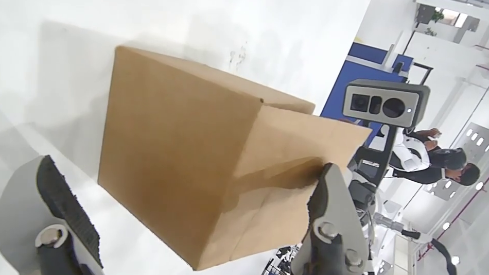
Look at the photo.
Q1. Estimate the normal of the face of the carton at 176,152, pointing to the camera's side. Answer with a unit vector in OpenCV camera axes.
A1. x=-0.45, y=0.11, z=-0.88

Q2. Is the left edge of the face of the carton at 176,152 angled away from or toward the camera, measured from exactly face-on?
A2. away from the camera

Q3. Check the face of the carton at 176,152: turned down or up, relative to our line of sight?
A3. down

